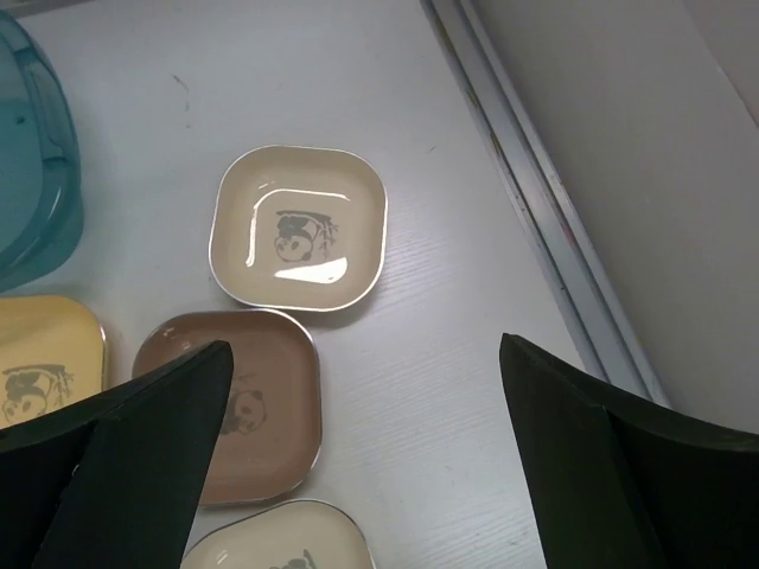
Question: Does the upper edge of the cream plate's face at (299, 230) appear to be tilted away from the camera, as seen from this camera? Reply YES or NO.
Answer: YES

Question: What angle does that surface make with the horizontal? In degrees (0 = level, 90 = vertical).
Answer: 1°

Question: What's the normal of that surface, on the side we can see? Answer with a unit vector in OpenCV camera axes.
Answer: x=0.04, y=-0.24, z=-0.97

